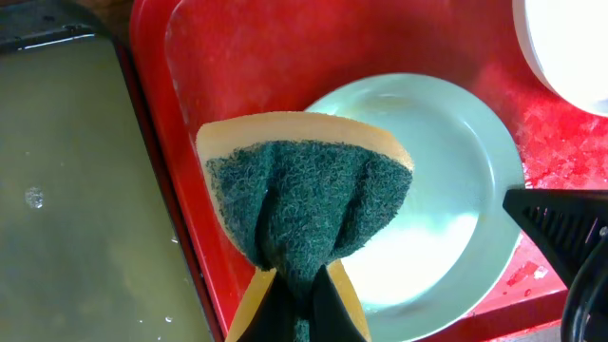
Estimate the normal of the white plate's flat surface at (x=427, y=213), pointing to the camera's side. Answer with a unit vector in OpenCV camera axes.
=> [0.12, 0.19, -0.98]
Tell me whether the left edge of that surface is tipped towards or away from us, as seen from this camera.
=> towards
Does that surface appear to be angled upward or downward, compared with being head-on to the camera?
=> down
